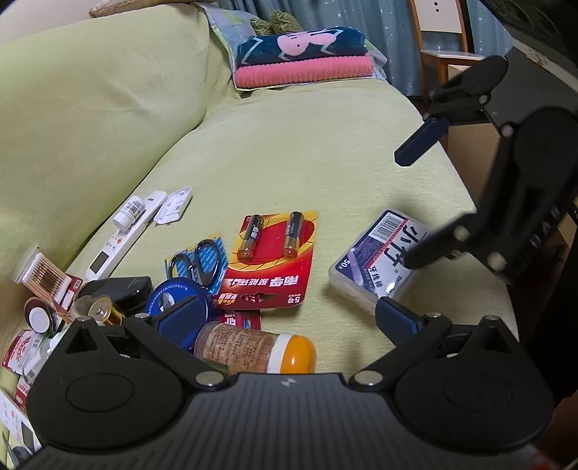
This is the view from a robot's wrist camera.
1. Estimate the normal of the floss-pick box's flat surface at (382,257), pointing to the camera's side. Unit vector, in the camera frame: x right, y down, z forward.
(-0.20, -0.65, -0.73)
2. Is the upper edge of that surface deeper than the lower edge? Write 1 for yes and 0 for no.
1
